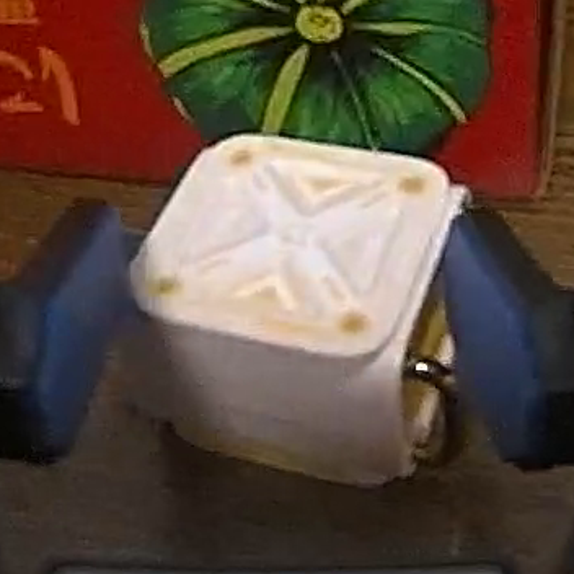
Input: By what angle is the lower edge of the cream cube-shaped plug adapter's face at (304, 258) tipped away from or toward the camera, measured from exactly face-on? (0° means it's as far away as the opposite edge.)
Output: toward by 31°
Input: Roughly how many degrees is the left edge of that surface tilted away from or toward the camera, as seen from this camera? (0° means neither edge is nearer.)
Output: away by 8°
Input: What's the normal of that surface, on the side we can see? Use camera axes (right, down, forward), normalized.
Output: (-0.13, -0.49, -0.86)
